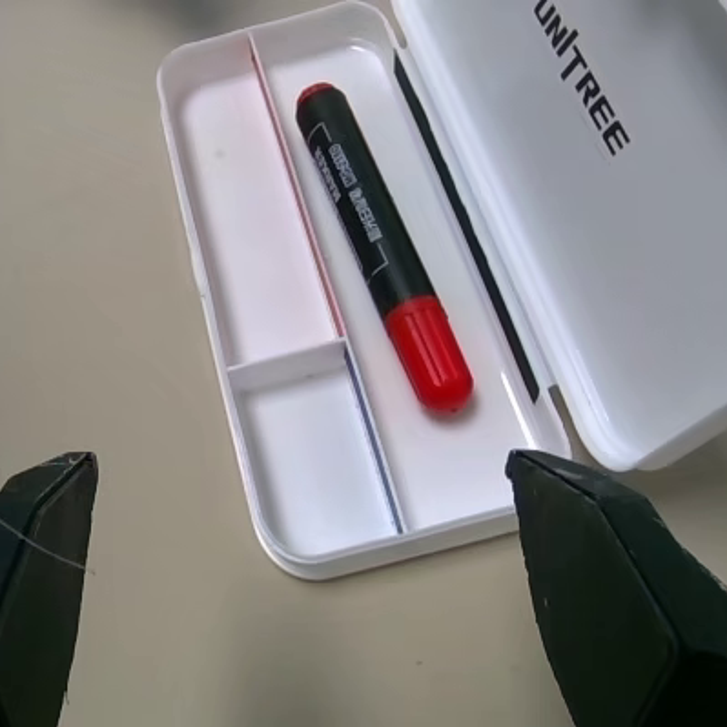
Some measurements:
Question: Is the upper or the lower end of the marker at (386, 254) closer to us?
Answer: lower

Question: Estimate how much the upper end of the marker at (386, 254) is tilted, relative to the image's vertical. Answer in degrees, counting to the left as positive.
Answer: 23

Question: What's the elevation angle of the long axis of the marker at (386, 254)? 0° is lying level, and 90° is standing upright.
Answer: 2°

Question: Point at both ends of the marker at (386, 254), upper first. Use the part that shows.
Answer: (313, 86) and (454, 412)

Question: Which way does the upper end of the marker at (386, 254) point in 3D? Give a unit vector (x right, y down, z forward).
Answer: (-0.33, -0.85, 0.42)

